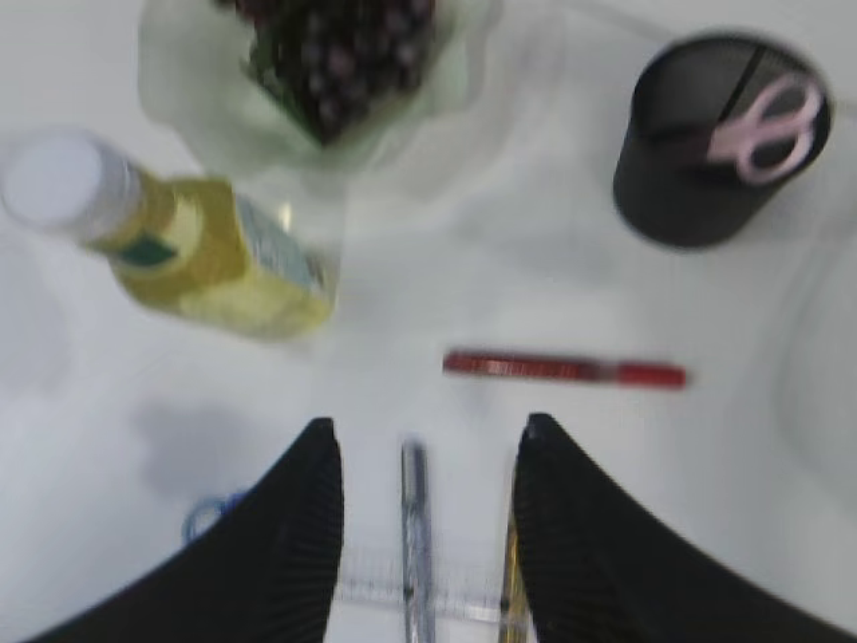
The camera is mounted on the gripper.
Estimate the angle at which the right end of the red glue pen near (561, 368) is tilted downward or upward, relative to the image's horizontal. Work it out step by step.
Ends: right (690, 378); left (443, 360)
Result: 4 deg down
